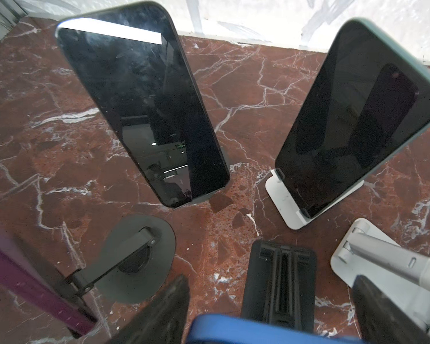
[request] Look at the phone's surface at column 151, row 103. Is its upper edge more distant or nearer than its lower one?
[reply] nearer
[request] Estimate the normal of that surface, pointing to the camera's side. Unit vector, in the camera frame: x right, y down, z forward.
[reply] [0.13, 0.45, -0.88]
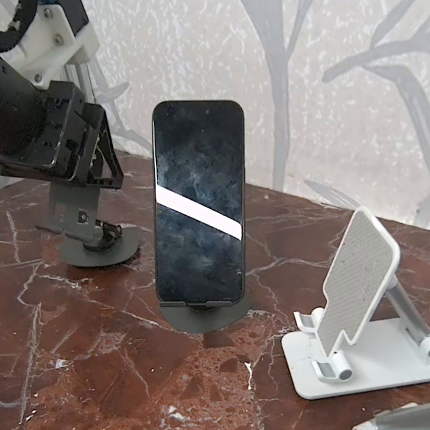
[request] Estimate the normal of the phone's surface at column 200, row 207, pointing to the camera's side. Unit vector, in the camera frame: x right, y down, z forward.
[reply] [-0.07, -0.14, -0.99]
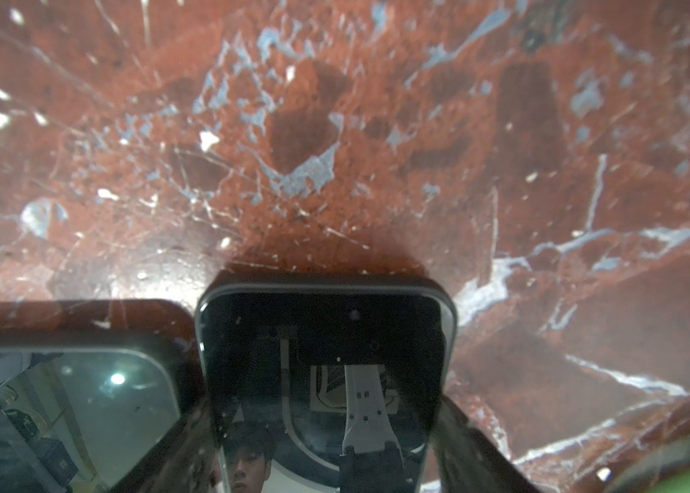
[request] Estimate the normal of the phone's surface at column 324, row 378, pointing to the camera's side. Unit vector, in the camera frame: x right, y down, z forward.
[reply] [0.10, 0.27, -0.96]
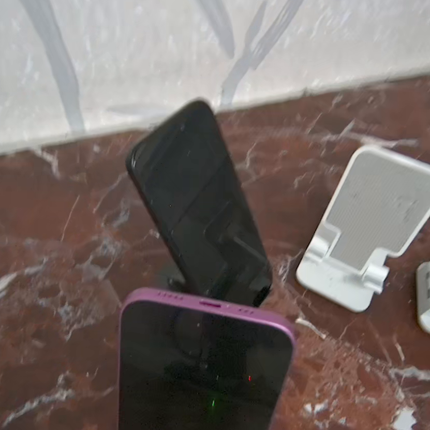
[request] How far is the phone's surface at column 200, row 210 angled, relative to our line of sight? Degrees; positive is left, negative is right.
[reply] -42
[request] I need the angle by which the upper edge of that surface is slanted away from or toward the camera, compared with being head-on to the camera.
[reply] 3° toward
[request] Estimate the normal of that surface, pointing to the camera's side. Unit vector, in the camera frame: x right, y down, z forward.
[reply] [0.70, 0.05, -0.71]
